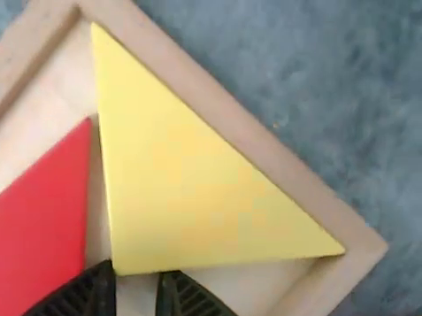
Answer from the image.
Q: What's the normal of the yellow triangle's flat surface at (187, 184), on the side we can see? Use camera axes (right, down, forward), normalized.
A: (0.19, 0.05, -0.98)
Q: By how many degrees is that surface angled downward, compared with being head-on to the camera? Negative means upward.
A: 6
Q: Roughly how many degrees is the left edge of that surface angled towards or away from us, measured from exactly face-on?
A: 7 degrees towards
